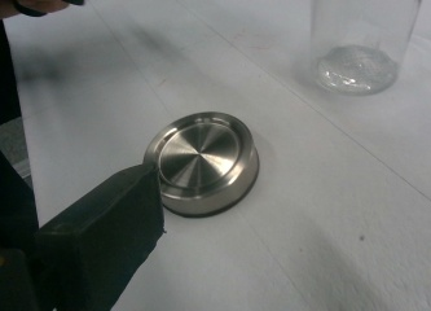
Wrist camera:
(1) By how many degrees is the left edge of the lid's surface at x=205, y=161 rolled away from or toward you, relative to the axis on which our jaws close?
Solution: 6 degrees away.
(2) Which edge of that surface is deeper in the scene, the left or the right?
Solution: Left.
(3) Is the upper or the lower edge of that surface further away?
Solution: Upper.
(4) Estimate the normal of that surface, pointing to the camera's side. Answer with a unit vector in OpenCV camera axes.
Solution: x=-0.25, y=-0.61, z=-0.75
